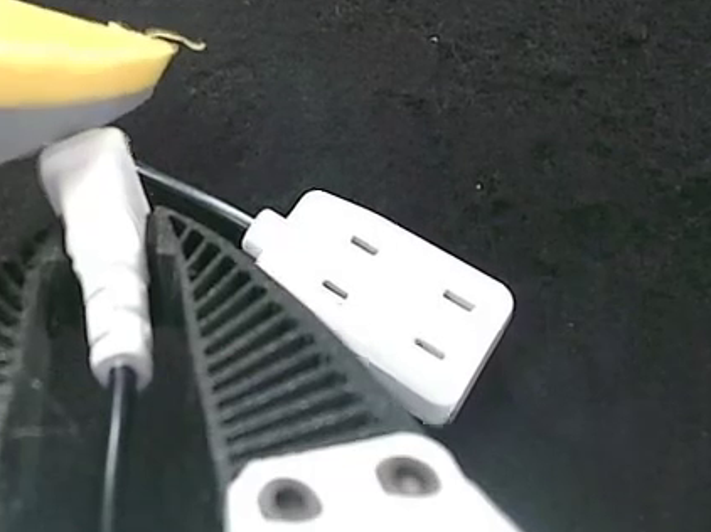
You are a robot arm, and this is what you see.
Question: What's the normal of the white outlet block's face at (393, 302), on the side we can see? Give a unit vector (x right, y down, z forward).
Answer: x=0.05, y=-0.38, z=-0.92

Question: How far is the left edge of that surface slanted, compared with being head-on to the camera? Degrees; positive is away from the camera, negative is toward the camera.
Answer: -6

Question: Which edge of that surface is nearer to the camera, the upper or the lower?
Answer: Lower.

